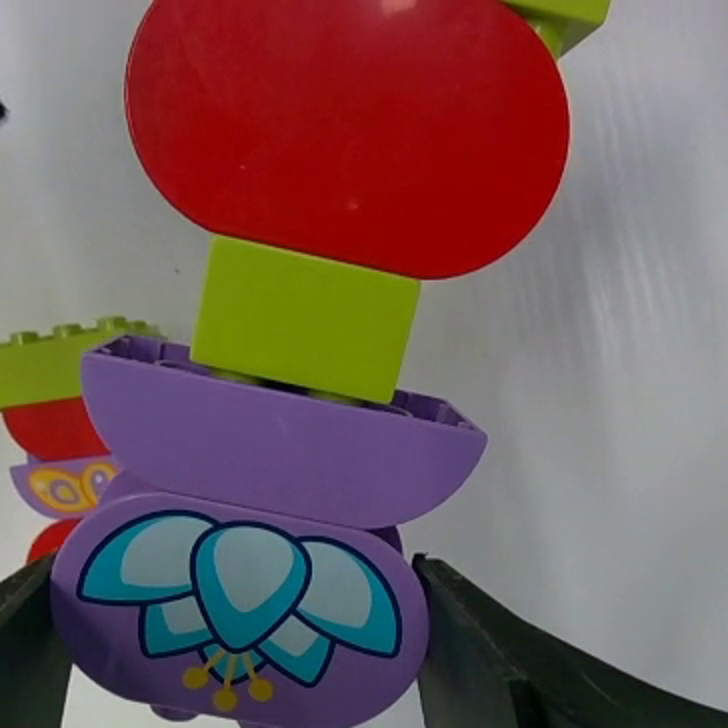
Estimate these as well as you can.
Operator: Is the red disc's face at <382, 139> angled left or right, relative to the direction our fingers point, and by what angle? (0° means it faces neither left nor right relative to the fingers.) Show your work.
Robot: Normal (right, down, forward): [0.12, 0.16, -0.98]
Fingers: [-0.08, -0.66, 0.74]
Result: 1 degree right.
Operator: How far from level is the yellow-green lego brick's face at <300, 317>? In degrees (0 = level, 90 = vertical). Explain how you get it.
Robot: Normal (right, down, forward): [0.09, 0.15, -0.98]
Up: [-0.15, -0.05, -0.99]
Result: 18 degrees.
